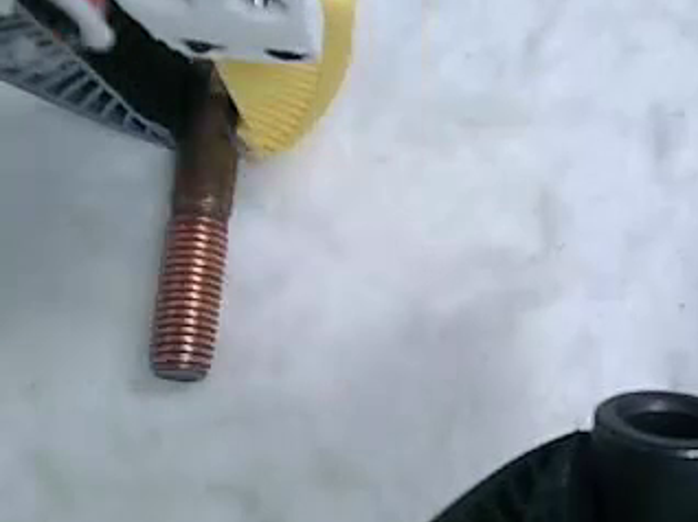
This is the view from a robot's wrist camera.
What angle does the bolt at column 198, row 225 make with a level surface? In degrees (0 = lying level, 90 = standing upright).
2 degrees
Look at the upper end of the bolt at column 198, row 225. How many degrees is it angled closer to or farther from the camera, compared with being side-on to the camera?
26 degrees farther
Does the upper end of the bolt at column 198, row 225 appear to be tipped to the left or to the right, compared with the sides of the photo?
Right
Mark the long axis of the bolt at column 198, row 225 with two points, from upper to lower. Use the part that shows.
column 221, row 69 and column 175, row 380
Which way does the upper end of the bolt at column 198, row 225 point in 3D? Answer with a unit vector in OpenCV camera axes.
(0.09, -0.90, 0.43)
